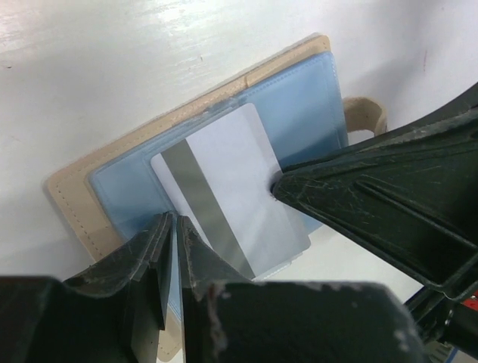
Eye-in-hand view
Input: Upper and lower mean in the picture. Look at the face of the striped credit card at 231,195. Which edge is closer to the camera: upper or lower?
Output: the upper edge
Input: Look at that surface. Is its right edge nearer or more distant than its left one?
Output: more distant
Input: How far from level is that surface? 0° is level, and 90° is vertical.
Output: 6°
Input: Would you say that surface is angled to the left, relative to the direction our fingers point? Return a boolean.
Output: false
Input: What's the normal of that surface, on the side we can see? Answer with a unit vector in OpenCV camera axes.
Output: (0.52, 0.23, -0.82)
